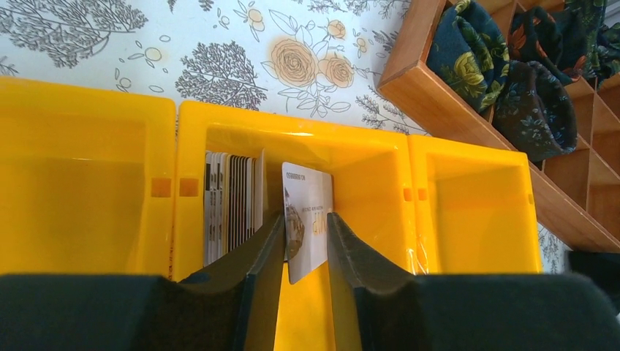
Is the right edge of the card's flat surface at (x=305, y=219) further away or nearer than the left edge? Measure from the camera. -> Further away.
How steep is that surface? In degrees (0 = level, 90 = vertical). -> 40°.
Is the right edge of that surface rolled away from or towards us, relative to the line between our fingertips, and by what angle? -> 67° away.
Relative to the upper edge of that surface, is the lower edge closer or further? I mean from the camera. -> Closer.
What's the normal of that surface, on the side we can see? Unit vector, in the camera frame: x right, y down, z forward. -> x=0.92, y=-0.15, z=-0.36
